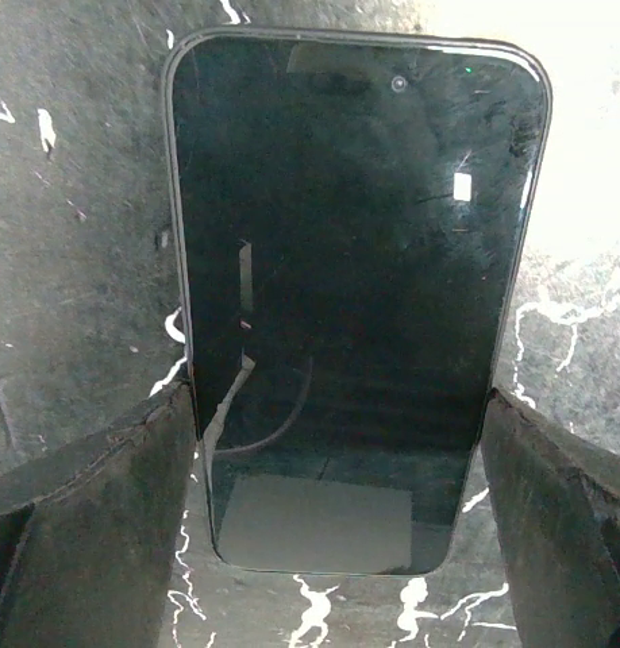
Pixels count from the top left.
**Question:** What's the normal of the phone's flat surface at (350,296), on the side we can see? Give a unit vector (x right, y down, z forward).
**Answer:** [-0.07, 0.51, -0.86]

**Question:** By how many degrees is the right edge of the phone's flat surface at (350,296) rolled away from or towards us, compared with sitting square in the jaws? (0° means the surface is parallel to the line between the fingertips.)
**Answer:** towards by 1°

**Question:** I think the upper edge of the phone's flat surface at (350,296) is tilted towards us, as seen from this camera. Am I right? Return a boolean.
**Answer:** true

